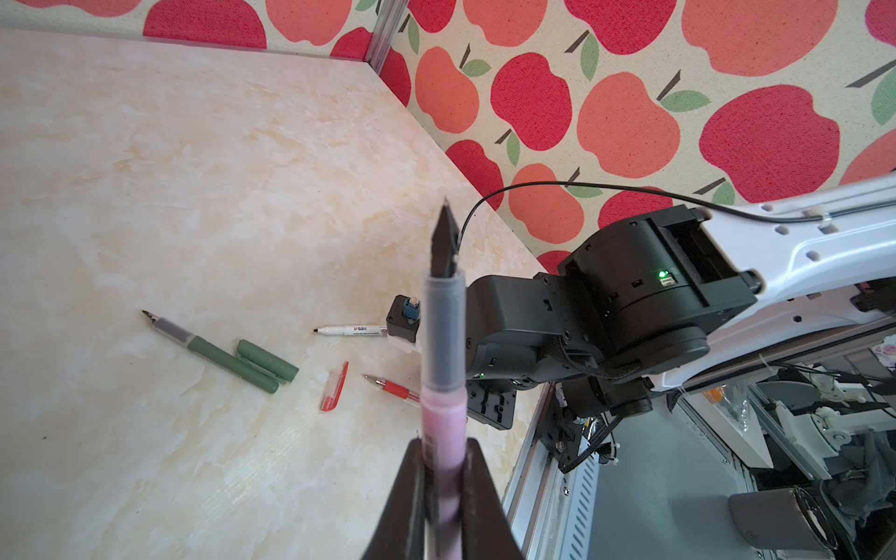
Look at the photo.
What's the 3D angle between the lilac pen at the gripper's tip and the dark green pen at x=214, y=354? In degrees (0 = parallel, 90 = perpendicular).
54 degrees
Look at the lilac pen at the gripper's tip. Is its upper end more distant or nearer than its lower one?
nearer
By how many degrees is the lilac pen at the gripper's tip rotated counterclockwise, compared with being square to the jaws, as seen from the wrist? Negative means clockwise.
0
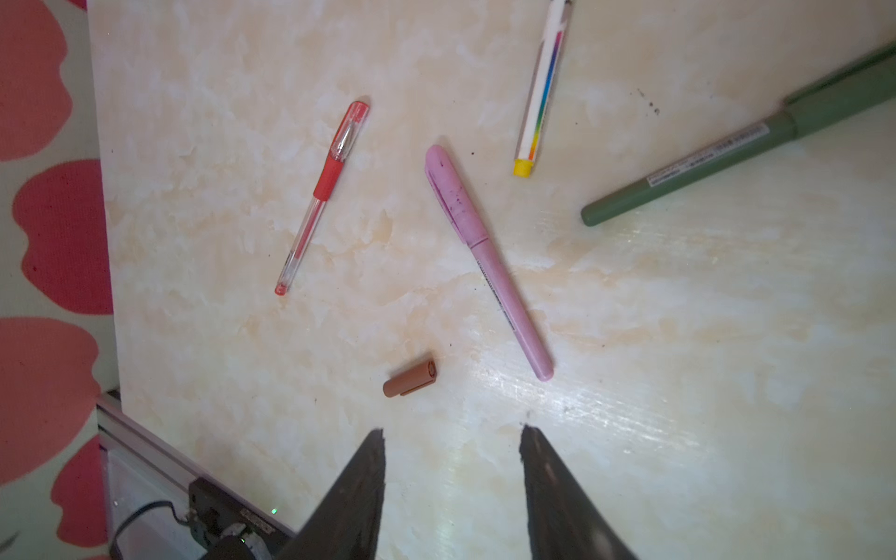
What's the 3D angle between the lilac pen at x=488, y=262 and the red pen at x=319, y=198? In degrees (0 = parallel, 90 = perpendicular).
67 degrees
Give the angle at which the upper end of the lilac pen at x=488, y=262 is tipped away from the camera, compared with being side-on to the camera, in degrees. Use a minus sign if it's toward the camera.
1
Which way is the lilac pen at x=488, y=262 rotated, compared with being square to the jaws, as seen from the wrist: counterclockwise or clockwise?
counterclockwise
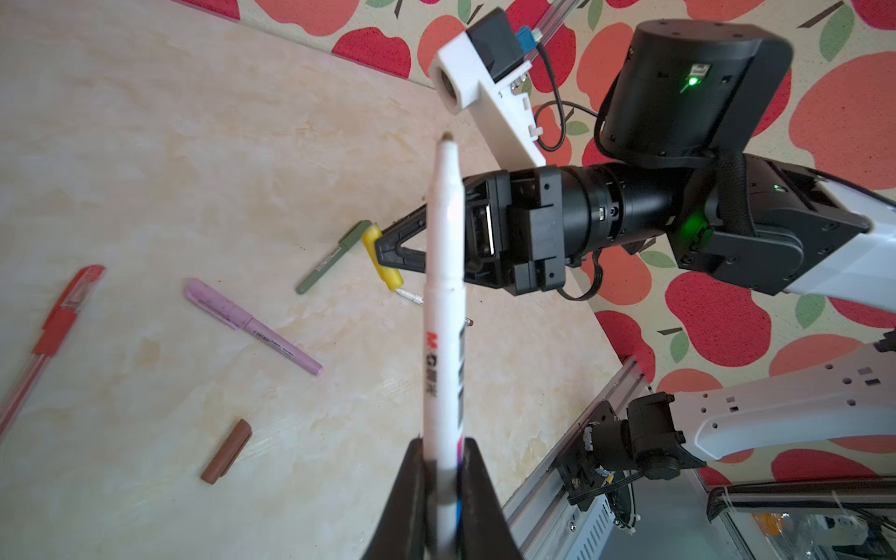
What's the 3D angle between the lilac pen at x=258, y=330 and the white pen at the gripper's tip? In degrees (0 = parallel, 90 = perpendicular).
53 degrees
